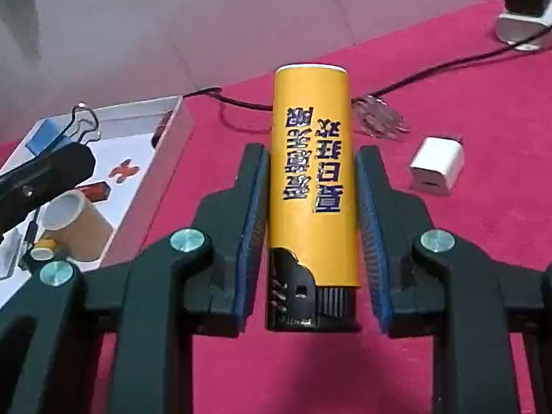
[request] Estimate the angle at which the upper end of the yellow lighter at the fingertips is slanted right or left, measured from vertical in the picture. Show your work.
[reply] Ends: upper (311, 64); lower (315, 331)
Result: Left by 1 deg.
